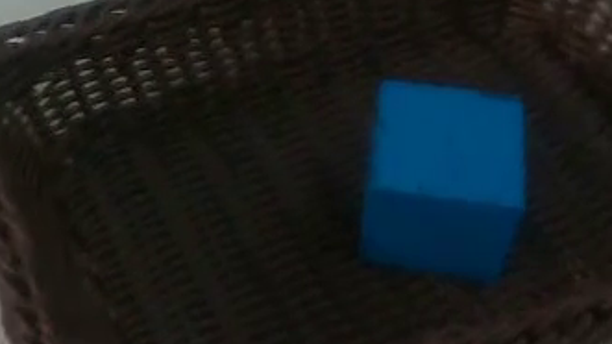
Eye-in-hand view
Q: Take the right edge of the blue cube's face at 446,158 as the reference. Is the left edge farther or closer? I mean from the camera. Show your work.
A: Normal (right, down, forward): [0.07, -0.57, -0.82]
Result: closer
